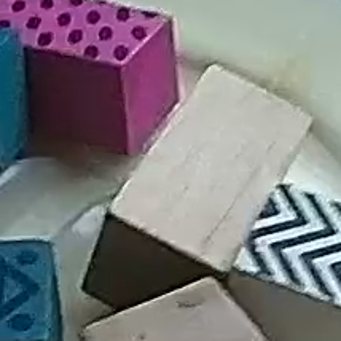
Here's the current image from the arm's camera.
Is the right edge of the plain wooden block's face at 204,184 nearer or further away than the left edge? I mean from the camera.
Further away.
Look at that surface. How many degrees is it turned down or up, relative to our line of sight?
47° up.
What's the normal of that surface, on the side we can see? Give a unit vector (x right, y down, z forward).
[0.14, -0.74, -0.66]
